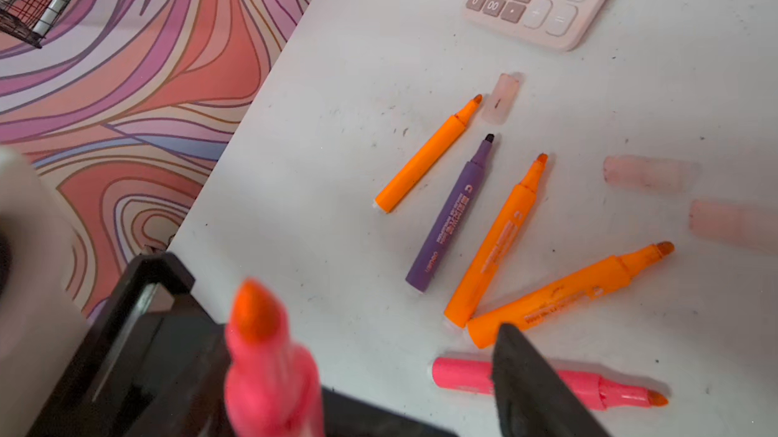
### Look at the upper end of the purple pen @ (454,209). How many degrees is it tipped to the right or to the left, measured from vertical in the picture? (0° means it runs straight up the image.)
27° right.

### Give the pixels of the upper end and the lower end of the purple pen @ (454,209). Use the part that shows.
(492,134) and (414,287)

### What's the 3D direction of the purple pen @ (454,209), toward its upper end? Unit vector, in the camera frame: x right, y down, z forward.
x=0.51, y=-0.86, z=-0.03

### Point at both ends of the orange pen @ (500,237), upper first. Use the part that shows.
(546,154) and (453,323)

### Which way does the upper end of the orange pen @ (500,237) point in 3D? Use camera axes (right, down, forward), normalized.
x=0.54, y=-0.84, z=-0.06

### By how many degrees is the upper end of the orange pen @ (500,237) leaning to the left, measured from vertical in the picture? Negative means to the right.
-29

